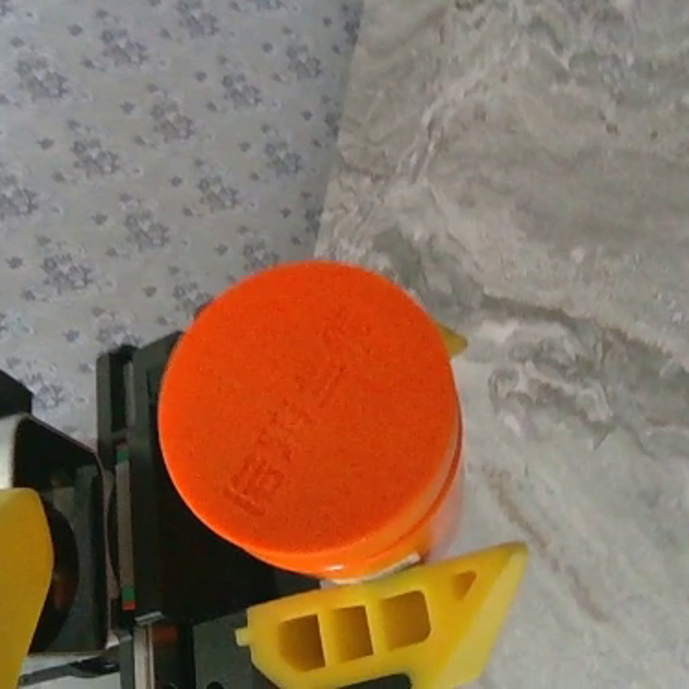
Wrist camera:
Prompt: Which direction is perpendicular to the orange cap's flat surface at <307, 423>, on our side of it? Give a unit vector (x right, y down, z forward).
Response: x=-0.07, y=-0.17, z=-0.98

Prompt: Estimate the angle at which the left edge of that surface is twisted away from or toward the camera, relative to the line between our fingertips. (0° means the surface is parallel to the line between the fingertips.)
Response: Away by 2°

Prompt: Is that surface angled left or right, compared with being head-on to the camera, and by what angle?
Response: Left by 7°

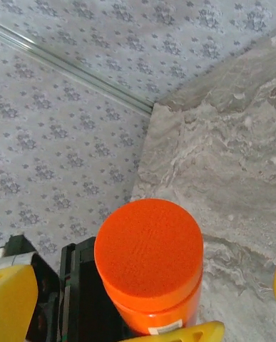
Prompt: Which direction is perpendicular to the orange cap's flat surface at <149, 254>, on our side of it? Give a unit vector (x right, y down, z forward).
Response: x=-0.13, y=-0.60, z=-0.79

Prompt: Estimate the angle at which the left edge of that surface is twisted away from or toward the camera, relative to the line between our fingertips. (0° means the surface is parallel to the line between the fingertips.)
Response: Away by 4°

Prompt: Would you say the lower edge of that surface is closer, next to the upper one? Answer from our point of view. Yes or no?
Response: Yes

